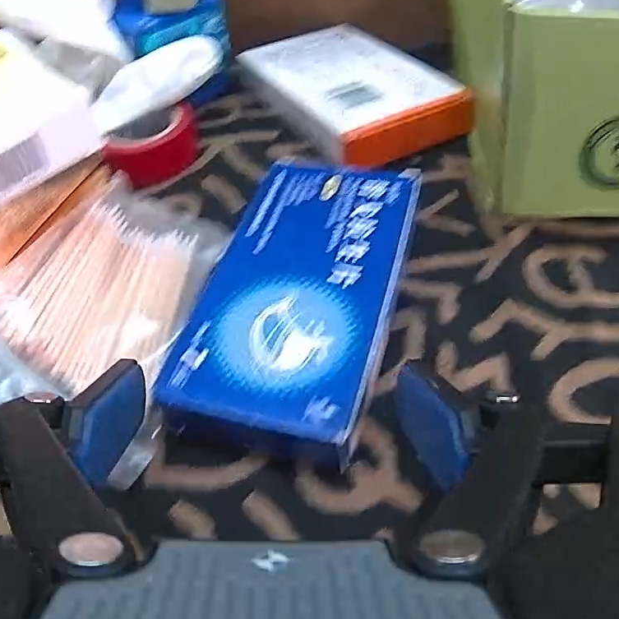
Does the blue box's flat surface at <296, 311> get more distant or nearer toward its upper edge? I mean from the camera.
More distant.

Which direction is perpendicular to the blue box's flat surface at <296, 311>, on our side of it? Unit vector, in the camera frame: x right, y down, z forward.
[-0.09, -0.63, -0.77]

